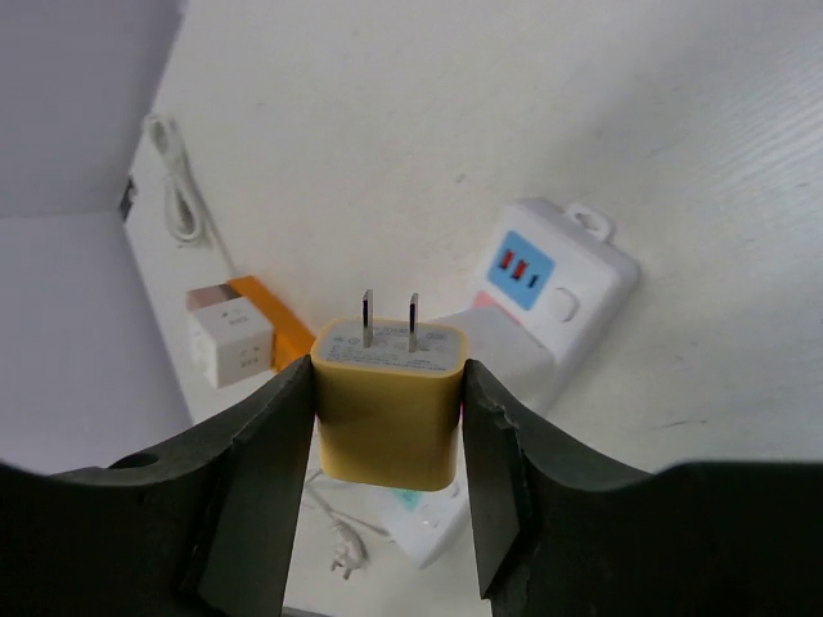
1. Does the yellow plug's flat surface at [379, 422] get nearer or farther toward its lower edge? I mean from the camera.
Farther
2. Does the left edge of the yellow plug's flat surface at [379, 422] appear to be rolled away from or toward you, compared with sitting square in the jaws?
Away from me
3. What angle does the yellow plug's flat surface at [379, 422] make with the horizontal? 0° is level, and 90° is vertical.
36°
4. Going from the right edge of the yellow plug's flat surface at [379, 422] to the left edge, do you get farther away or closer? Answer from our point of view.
Farther away
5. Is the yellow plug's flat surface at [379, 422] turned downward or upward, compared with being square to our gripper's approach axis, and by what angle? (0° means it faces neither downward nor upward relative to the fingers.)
Upward by 22°
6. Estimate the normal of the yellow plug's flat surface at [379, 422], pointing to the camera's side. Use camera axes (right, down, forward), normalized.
x=-0.18, y=0.46, z=-0.87
